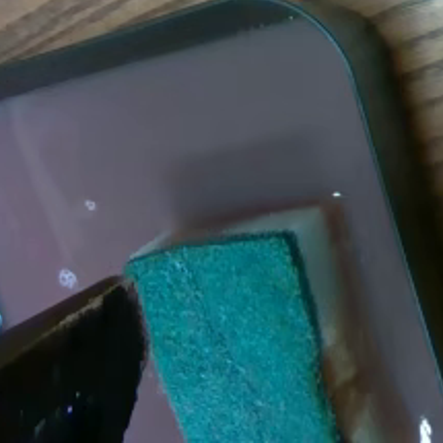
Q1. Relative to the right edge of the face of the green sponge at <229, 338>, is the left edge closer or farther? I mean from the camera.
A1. farther

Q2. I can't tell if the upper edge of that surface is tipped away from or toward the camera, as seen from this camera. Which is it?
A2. toward

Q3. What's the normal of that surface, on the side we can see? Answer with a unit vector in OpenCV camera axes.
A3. [-0.53, 0.38, -0.76]

